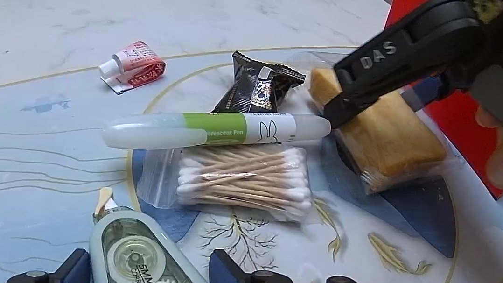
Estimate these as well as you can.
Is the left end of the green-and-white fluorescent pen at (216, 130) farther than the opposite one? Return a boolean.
false
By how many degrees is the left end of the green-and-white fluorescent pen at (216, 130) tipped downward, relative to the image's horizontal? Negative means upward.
2
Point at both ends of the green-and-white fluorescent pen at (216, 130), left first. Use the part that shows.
(102, 135) and (330, 128)
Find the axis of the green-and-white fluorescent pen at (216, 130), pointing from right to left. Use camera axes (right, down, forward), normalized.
x=-0.86, y=0.04, z=-0.50
